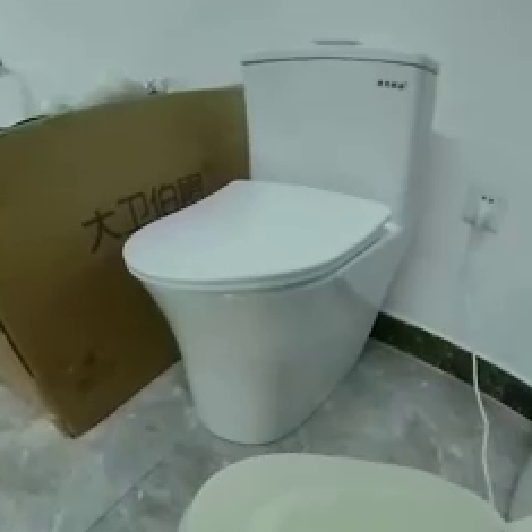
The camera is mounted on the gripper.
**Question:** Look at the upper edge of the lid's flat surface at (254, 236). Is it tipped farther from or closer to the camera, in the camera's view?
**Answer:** farther

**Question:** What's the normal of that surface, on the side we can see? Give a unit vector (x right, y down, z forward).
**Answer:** x=-0.01, y=-0.90, z=-0.43

